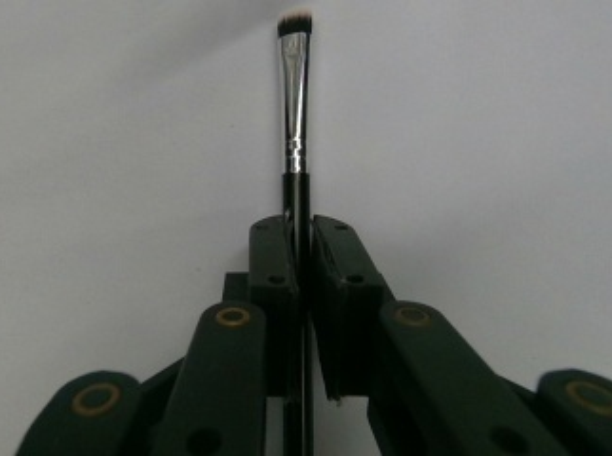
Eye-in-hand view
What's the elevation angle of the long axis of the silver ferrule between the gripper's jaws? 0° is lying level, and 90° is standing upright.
1 deg
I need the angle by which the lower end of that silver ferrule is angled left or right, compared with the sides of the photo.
0 deg
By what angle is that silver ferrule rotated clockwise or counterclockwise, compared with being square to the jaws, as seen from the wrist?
clockwise by 1 deg
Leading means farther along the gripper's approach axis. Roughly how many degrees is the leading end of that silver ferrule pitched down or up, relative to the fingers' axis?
up by 65 deg
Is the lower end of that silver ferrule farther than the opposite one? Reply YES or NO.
NO
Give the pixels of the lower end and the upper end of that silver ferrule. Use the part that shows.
<295, 172> and <294, 33>
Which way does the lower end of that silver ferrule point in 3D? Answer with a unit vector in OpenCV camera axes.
x=0.01, y=0.99, z=-0.13
